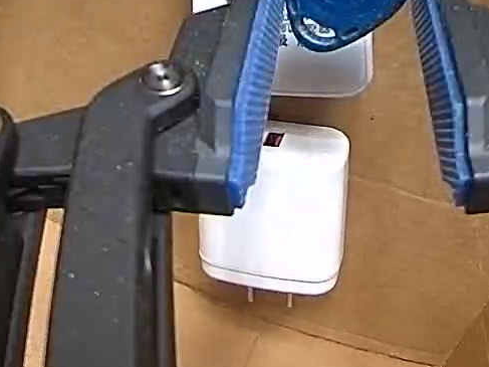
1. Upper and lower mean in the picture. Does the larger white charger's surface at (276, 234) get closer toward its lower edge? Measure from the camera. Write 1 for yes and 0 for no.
0
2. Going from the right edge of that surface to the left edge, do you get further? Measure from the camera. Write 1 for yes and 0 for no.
1
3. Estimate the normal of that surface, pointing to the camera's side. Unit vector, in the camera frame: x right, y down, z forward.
(-0.18, 0.44, -0.88)
